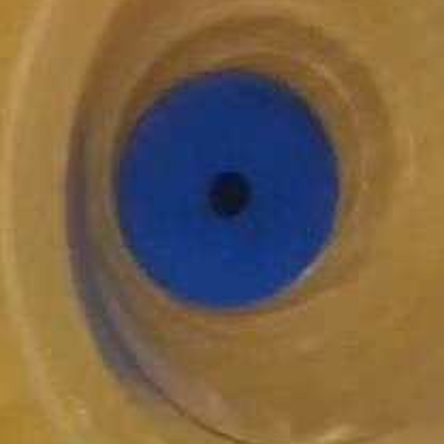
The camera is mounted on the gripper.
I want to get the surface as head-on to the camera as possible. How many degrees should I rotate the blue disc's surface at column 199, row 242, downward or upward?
Turn it upward by 4 degrees
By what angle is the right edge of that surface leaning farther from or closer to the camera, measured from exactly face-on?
Farther from the camera by 6 degrees
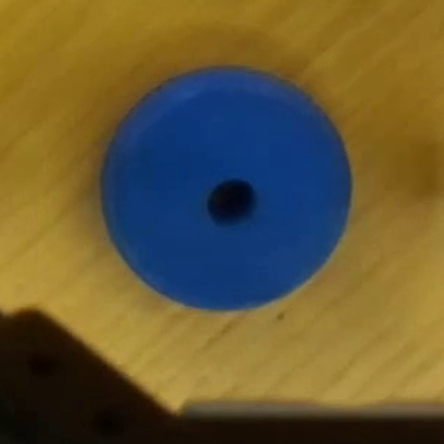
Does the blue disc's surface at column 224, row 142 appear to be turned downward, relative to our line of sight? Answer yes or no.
Yes
